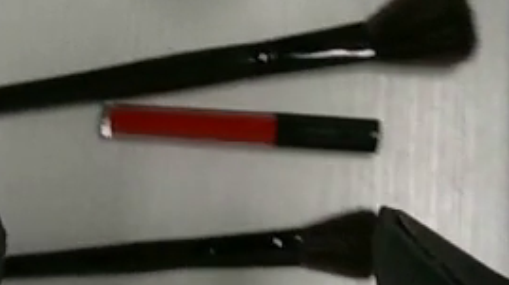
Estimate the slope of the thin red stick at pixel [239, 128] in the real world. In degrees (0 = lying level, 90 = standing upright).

2 deg

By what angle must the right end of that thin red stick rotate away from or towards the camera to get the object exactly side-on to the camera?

turn it away from the camera by 4 deg

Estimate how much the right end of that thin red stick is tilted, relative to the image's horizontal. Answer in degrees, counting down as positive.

4

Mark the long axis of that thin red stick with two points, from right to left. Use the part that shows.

[379, 139] and [100, 118]

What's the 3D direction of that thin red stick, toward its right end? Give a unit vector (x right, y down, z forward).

x=1.00, y=0.08, z=-0.05

